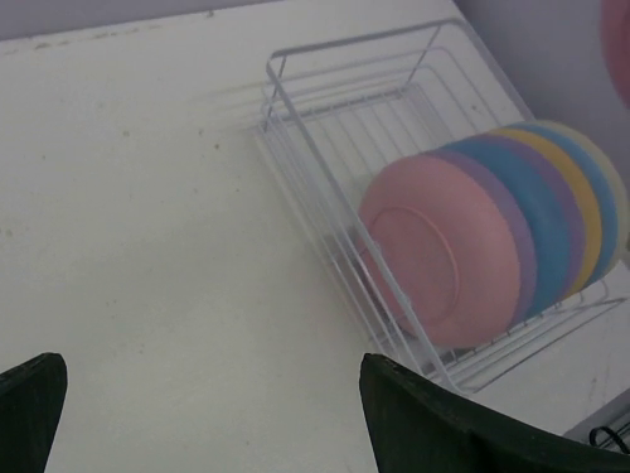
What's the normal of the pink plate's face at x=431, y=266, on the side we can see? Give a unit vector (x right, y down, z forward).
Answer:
(-0.78, 0.33, -0.54)
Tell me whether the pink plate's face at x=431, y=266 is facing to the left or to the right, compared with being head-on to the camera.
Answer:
to the left
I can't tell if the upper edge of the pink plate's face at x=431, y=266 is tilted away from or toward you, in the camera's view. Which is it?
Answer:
toward me
